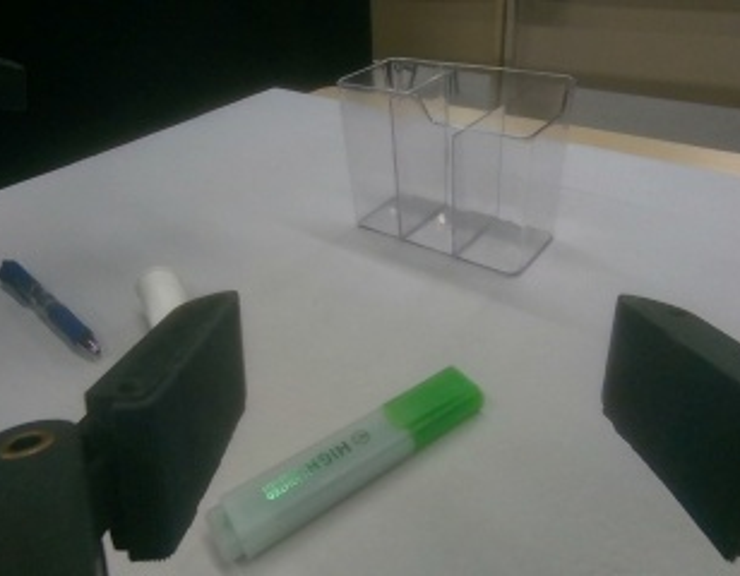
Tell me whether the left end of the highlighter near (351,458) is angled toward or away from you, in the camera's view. Toward me
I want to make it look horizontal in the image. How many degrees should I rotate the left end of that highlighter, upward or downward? Turn it 32 degrees upward
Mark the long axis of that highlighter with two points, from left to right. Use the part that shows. (214,541) and (474,382)
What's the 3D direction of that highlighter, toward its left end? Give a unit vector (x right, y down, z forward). x=-0.82, y=0.38, z=-0.42
